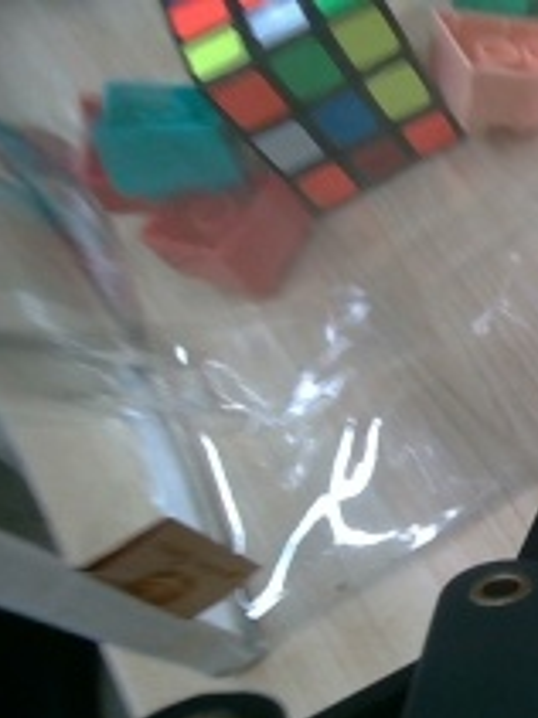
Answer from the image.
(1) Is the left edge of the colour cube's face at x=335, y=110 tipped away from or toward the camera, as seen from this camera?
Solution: Toward the camera
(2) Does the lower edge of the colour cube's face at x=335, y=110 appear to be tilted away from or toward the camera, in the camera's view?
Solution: Away from the camera
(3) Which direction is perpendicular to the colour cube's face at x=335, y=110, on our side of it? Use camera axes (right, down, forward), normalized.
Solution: [0.22, 0.74, -0.63]
